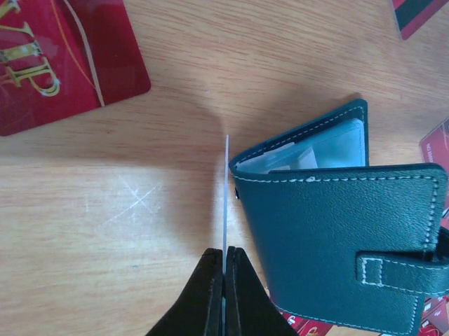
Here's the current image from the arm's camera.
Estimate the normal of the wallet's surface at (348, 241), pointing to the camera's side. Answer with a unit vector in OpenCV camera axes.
(-0.30, 0.53, -0.80)

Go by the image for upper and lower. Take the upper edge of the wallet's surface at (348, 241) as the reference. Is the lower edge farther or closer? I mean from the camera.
farther

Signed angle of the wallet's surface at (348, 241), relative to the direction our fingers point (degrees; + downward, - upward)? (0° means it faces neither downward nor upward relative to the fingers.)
7

